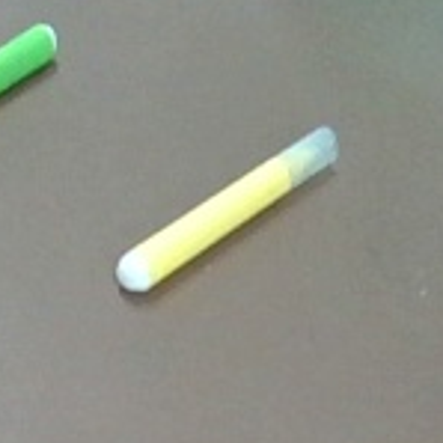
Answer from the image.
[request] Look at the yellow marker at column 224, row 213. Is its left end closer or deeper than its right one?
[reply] Closer.
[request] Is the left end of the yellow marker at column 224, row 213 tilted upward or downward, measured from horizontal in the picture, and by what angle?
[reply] Down by 34°.
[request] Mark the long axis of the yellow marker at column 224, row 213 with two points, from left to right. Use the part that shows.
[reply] column 119, row 282 and column 336, row 139
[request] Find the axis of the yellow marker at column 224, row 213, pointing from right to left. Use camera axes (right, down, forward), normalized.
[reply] x=-0.60, y=0.37, z=-0.71
